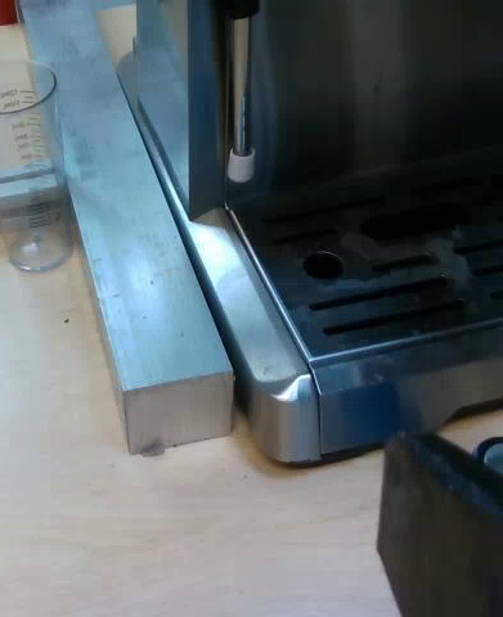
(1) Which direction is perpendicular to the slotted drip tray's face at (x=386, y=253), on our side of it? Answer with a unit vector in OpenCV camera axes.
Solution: (0.06, -0.69, -0.72)
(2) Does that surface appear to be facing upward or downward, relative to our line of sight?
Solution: upward
